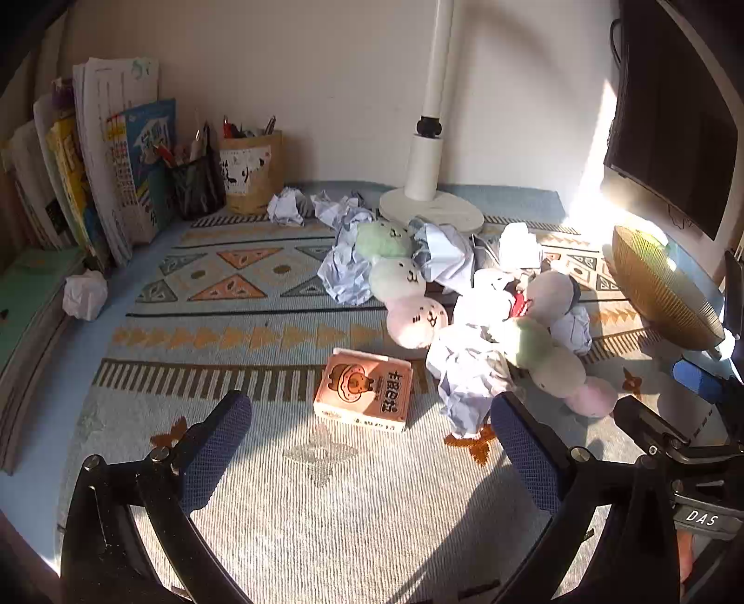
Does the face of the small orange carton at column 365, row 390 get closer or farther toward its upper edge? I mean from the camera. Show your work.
Normal (right, down, forward): x=0.07, y=-0.74, z=-0.67
Result: Farther
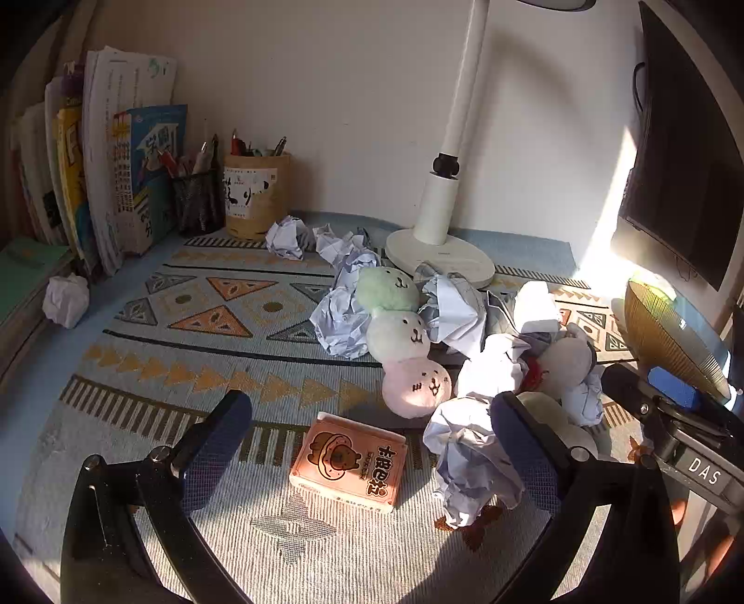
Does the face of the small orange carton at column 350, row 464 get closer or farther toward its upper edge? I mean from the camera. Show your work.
Normal (right, down, forward): x=0.15, y=-0.81, z=-0.57
Result: Farther
